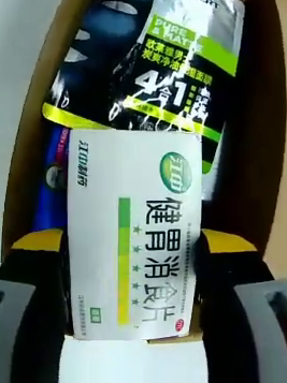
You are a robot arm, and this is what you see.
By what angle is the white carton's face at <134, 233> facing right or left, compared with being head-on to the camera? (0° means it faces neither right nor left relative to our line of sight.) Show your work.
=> Normal (right, down, forward): x=0.15, y=0.02, z=-0.99
Result: right by 7 deg
